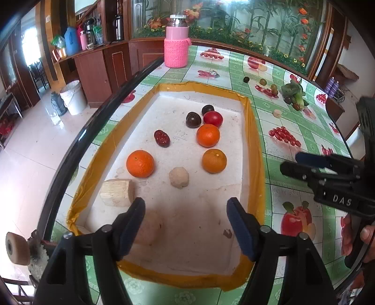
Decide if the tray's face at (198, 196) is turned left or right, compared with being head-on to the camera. right
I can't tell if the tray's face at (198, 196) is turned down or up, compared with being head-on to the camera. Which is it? up
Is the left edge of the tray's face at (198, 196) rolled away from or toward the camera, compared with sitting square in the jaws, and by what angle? 3° toward
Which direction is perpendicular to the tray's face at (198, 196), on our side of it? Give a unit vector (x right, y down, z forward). [0.09, -0.60, -0.79]
